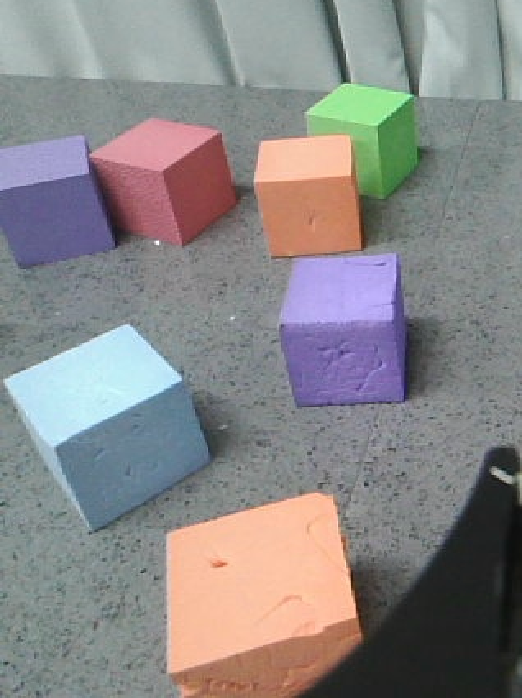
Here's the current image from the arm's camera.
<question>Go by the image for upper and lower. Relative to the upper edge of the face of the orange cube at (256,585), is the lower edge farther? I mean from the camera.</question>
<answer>no</answer>
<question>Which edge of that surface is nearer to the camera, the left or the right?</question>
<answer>right</answer>
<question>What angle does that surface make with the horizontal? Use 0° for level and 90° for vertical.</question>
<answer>1 deg</answer>
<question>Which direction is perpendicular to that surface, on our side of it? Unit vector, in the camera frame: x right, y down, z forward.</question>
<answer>x=-0.18, y=-0.75, z=-0.64</answer>
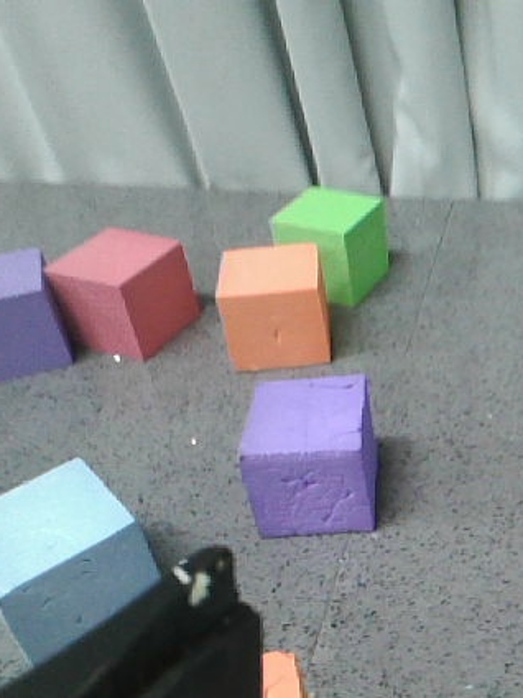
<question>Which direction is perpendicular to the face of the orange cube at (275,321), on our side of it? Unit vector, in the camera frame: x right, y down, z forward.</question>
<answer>x=-0.05, y=0.59, z=-0.80</answer>
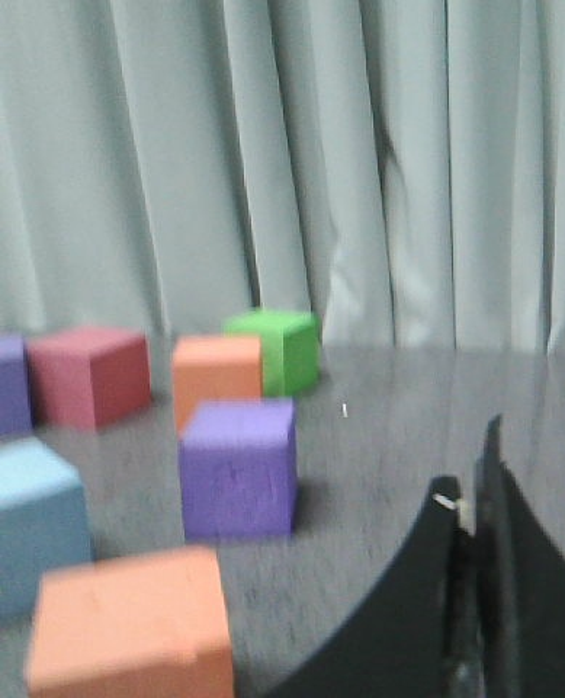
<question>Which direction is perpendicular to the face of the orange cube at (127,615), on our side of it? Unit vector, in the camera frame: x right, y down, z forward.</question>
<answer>x=-0.02, y=-0.95, z=-0.31</answer>
